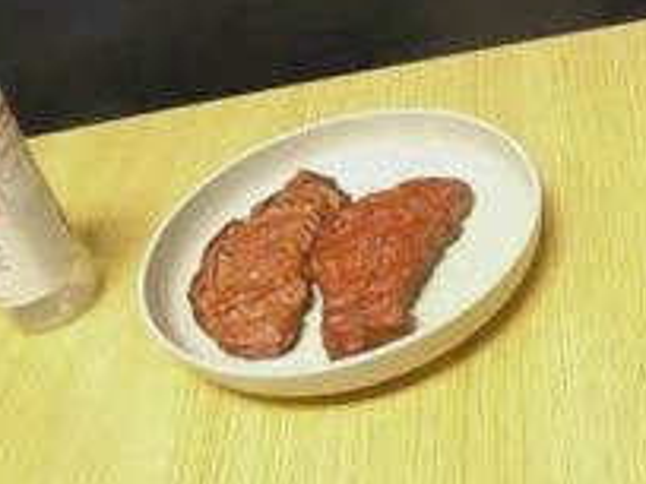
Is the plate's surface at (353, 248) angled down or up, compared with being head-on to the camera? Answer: up
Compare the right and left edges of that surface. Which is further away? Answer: the left edge
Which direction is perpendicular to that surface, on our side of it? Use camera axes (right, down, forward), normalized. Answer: [-0.32, -0.70, -0.64]
